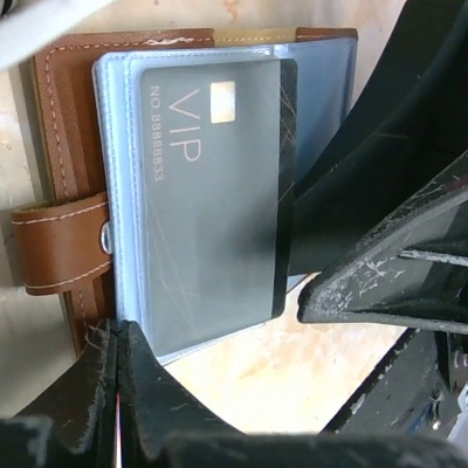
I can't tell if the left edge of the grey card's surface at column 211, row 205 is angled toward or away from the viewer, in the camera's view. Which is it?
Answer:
toward
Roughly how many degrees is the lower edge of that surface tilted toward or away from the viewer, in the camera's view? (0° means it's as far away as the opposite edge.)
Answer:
away by 10°
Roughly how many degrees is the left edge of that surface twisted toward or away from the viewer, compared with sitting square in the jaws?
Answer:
toward by 33°
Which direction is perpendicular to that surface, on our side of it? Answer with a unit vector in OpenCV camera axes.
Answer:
x=0.71, y=0.18, z=-0.68
